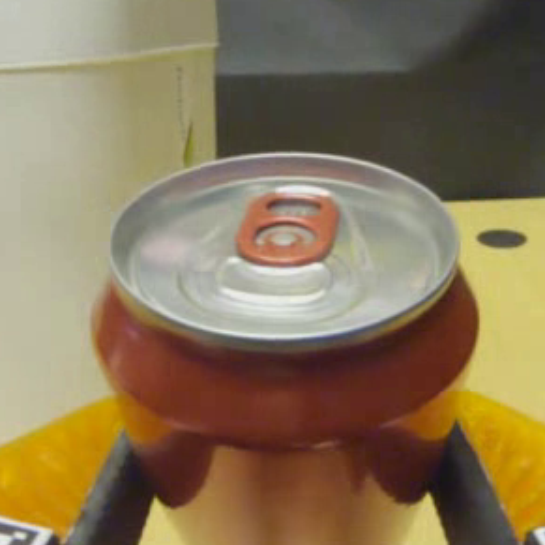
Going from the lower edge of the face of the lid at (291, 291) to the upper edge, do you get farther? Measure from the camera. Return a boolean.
true

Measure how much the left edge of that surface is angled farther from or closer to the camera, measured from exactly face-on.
0 deg

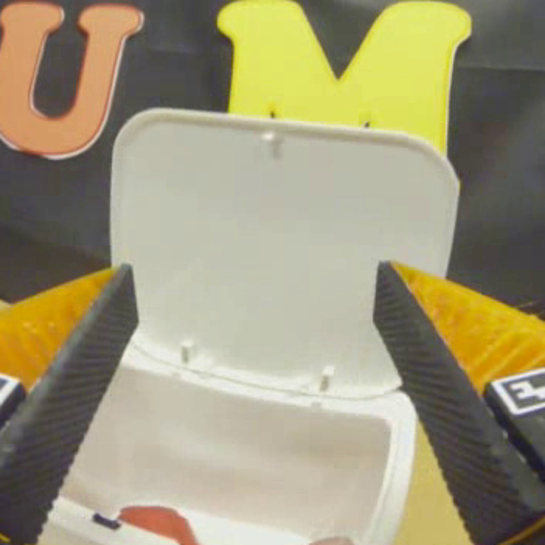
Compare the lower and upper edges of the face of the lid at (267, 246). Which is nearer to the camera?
the upper edge

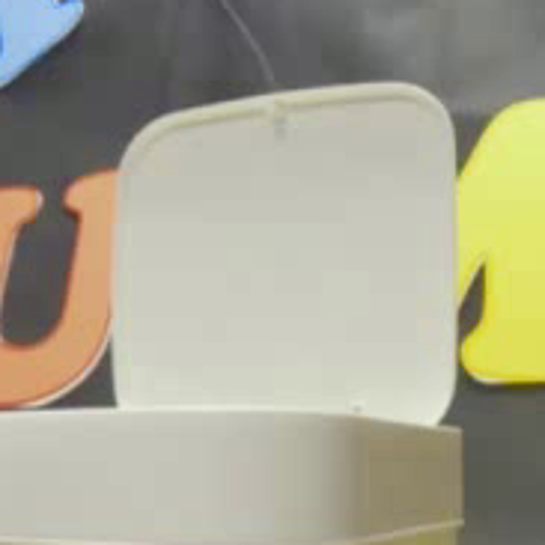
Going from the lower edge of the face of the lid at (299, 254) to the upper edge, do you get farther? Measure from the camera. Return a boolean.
true

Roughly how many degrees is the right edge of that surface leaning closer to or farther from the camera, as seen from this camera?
closer to the camera by 26 deg

